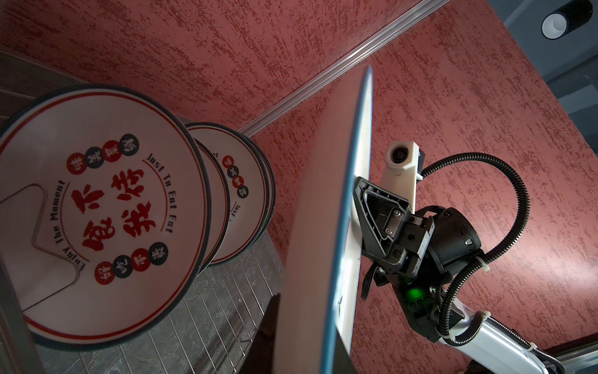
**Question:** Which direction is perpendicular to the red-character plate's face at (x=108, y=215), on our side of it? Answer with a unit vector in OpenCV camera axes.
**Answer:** x=0.02, y=-0.06, z=-1.00

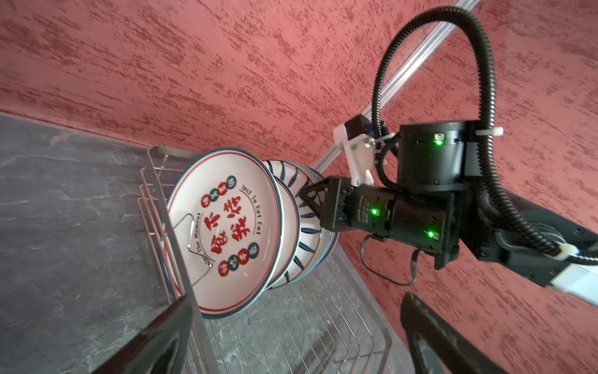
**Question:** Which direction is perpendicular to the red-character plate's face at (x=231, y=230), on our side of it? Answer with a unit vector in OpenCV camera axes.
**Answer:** x=-0.38, y=-0.20, z=-0.90

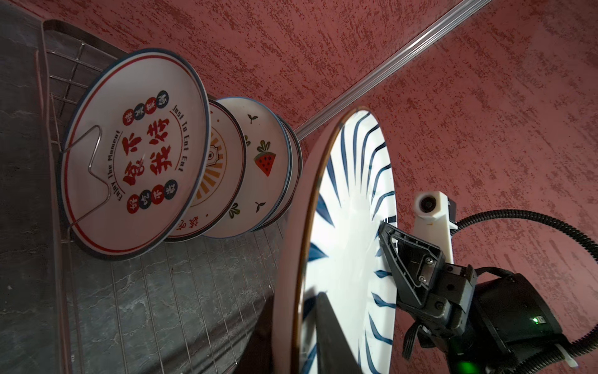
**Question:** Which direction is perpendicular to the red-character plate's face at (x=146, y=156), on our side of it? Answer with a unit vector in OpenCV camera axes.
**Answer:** x=-0.27, y=-0.16, z=-0.95

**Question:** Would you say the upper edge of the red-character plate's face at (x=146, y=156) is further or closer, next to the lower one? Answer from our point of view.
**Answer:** Further

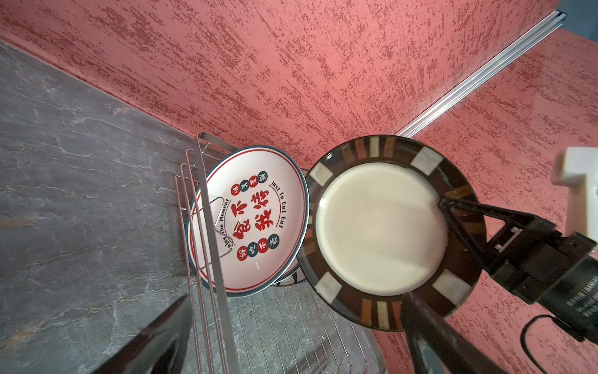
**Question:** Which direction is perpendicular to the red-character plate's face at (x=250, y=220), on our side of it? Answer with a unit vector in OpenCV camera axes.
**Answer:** x=-0.35, y=-0.36, z=-0.86

